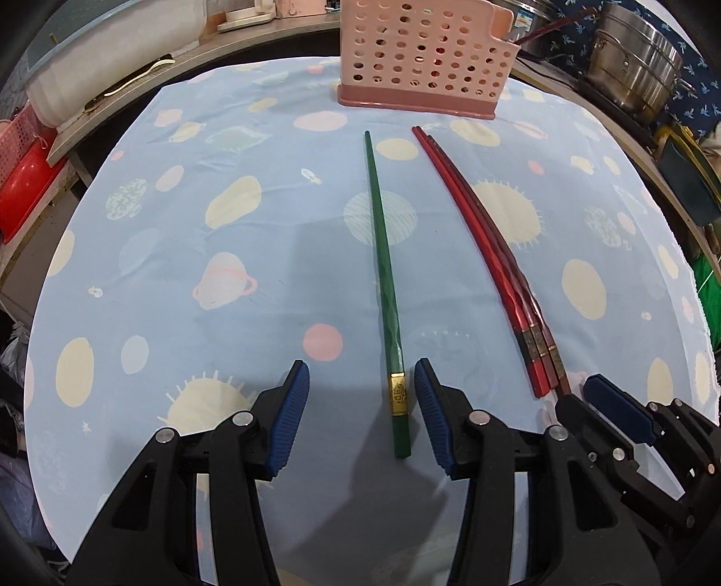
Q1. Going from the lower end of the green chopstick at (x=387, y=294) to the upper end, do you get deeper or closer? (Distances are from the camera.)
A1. Deeper.

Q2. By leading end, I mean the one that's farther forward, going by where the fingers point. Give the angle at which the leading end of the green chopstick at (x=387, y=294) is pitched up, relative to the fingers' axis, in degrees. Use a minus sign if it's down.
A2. 48

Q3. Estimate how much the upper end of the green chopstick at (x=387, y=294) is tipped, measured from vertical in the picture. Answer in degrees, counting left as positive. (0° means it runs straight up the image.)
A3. 6

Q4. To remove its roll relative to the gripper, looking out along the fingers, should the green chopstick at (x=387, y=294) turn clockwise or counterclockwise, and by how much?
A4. Turn it clockwise by 5 degrees.

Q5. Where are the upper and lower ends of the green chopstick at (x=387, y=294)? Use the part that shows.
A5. (x=365, y=131) and (x=402, y=458)

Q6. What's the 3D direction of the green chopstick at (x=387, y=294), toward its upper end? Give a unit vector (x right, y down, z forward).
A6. (-0.06, -0.89, 0.45)

